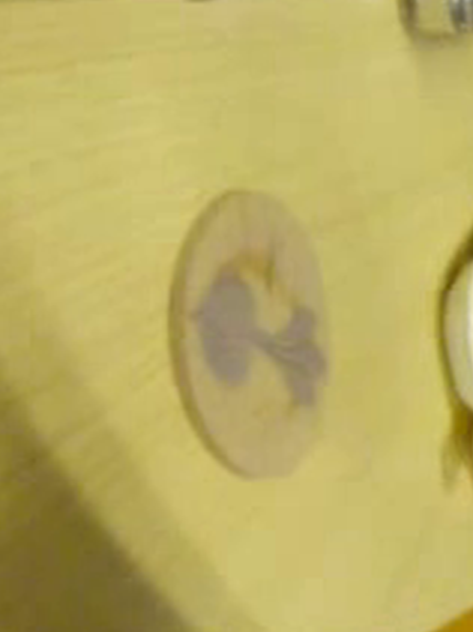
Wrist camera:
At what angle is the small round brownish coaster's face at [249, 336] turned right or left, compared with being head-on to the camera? Right by 59°.
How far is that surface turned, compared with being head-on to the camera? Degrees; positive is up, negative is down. 7
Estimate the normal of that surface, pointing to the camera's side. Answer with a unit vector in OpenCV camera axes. (0.85, -0.07, -0.52)
